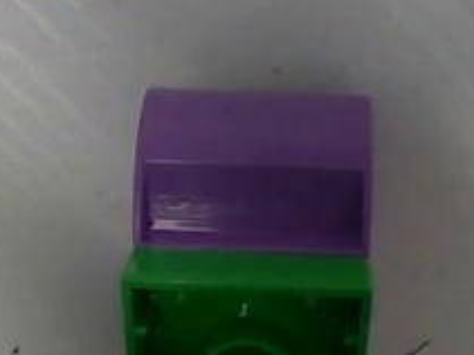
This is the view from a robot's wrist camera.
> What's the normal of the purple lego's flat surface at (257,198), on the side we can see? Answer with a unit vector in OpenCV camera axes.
(-0.06, -0.13, -0.99)
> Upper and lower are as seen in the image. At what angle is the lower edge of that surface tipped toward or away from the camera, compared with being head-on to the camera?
Toward the camera by 6 degrees
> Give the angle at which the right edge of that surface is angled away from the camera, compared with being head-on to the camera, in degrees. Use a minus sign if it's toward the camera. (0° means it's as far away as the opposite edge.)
-2
